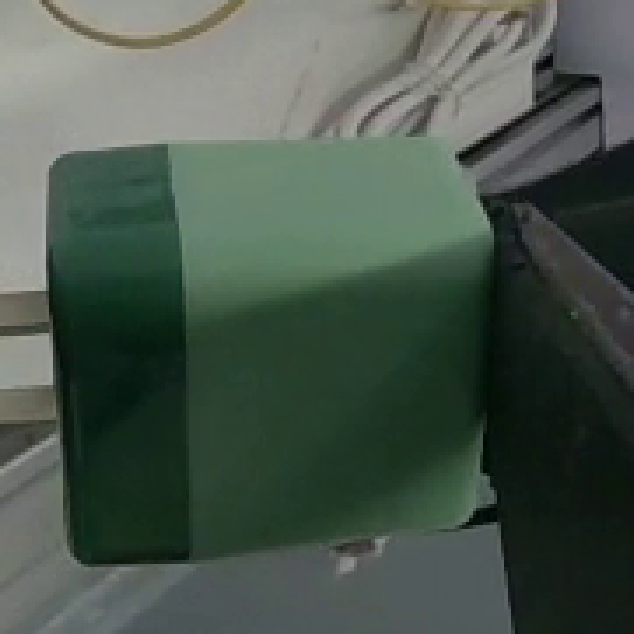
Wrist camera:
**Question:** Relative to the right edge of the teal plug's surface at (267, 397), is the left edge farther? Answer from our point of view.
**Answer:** No.

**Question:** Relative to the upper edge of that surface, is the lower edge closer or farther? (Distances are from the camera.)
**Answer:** Farther.

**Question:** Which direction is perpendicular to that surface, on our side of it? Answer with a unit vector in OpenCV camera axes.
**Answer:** [0.18, 0.46, -0.87]

